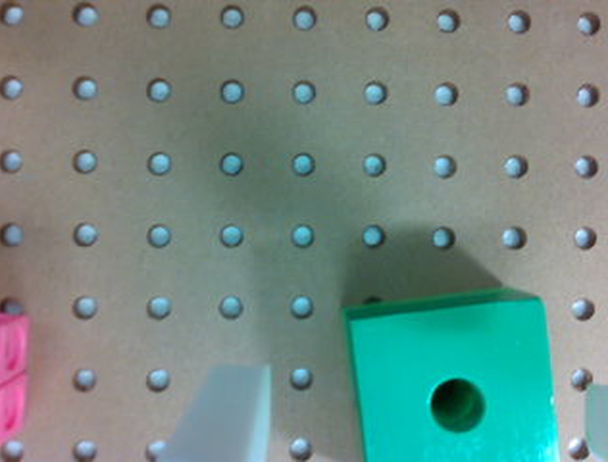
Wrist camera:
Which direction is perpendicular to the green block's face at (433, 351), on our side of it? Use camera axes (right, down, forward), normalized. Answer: x=0.05, y=0.02, z=-1.00
